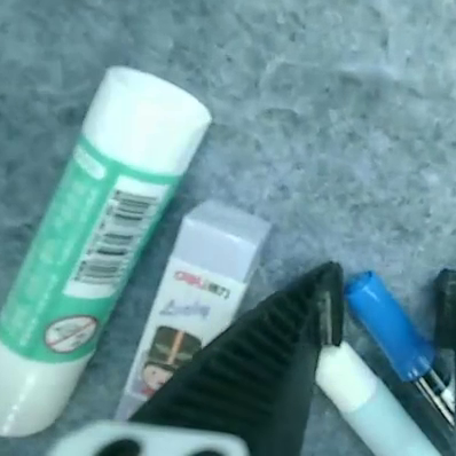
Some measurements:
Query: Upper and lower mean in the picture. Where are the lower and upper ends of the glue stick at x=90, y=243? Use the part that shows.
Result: x=13, y=438 and x=160, y=78
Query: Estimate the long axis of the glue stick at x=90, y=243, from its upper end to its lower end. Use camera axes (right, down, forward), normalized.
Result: [-0.38, 0.82, 0.43]
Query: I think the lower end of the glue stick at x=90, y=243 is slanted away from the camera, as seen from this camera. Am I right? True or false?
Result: True
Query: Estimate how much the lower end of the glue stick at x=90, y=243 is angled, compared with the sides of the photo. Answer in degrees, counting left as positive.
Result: 22
